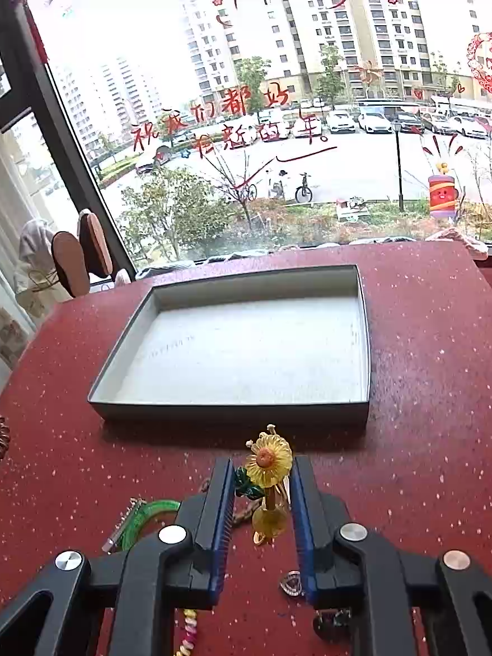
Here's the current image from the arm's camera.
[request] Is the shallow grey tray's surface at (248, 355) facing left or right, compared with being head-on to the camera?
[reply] Left.
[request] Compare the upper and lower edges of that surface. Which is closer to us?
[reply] The lower edge.
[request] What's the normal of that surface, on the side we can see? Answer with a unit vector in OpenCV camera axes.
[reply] (-0.24, -0.74, -0.63)
